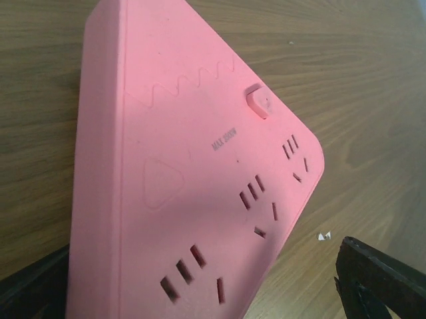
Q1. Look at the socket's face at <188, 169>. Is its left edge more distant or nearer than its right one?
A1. Nearer.

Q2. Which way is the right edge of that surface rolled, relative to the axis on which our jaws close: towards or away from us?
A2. Away.

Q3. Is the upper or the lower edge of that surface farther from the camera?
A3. Upper.

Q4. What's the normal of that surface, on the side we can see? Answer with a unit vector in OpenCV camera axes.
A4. (0.69, -0.19, -0.70)

